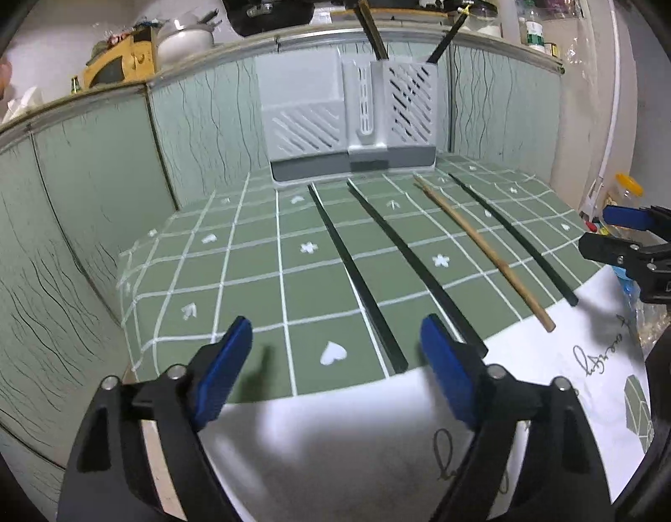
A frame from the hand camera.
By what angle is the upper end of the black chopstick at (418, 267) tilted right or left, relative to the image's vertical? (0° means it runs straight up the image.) left by 39°
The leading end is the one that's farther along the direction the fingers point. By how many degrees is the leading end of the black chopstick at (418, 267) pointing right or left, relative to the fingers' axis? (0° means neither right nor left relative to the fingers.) left by 16°
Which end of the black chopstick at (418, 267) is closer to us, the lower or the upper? the lower end
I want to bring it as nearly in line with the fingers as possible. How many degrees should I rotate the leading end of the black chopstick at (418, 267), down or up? turn it down by 21°
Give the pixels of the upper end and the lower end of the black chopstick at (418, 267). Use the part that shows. (346, 182) and (484, 356)
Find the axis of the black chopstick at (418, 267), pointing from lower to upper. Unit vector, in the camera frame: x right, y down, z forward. [-0.27, -0.60, 0.76]
